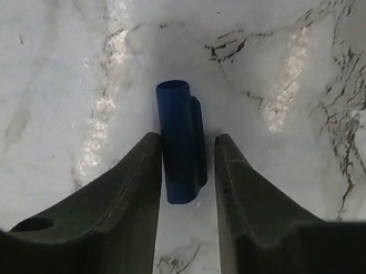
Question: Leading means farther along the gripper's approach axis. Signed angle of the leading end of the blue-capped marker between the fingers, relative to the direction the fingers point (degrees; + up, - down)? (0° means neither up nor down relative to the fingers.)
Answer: 57

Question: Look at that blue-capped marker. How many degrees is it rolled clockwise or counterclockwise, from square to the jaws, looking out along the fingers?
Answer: 6 degrees counterclockwise

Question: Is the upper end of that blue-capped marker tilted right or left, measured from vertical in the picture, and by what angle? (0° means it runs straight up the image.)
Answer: 7 degrees left

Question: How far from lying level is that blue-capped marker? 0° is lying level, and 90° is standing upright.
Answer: 2 degrees

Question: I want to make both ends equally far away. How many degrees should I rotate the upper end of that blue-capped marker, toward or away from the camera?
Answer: turn it 24 degrees away from the camera

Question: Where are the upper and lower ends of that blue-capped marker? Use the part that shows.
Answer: x=174, y=80 and x=190, y=202

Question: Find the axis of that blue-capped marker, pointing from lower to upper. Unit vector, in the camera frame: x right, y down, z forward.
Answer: [-0.12, -0.91, -0.39]

